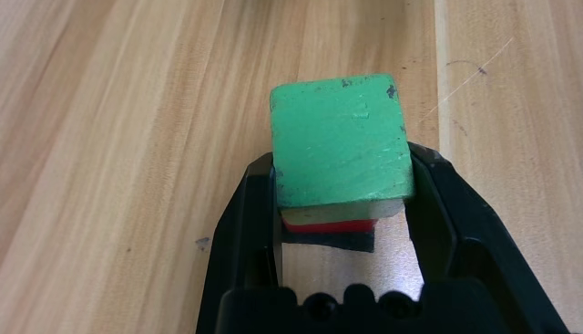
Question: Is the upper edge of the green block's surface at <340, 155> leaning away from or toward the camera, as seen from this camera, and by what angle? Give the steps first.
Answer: Normal (right, down, forward): x=-0.11, y=-0.27, z=-0.96
Result: away by 18°

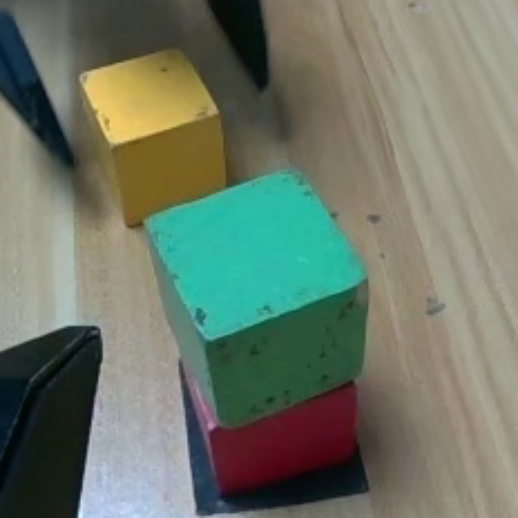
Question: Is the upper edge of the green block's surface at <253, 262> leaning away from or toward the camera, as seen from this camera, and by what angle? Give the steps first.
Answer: Normal (right, down, forward): x=-0.07, y=-0.67, z=-0.74
Result: away by 42°

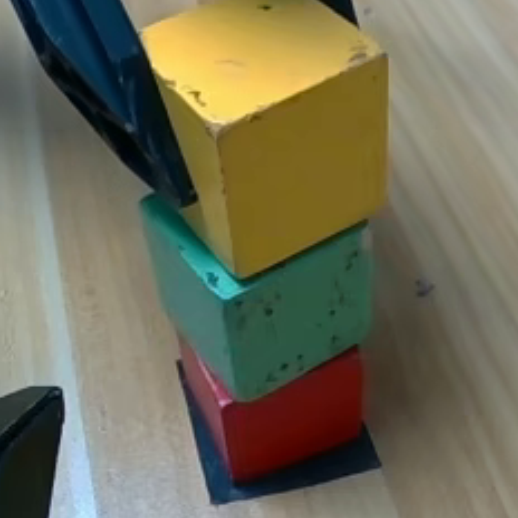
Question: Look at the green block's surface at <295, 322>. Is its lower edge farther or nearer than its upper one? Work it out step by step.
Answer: Normal (right, down, forward): x=0.50, y=0.53, z=-0.69
Result: farther

